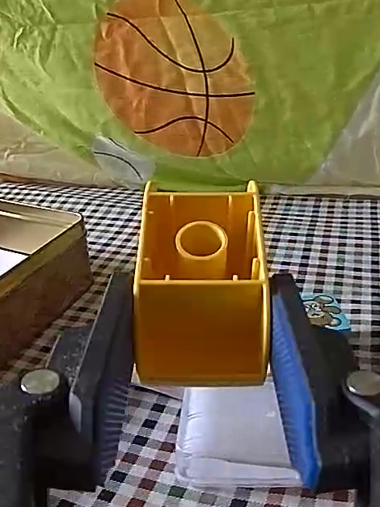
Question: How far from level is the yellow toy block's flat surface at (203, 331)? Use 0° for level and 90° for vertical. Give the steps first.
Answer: Normal (right, down, forward): [0.05, 0.33, -0.94]
Up: [-0.04, -0.87, -0.48]
Result: 80°

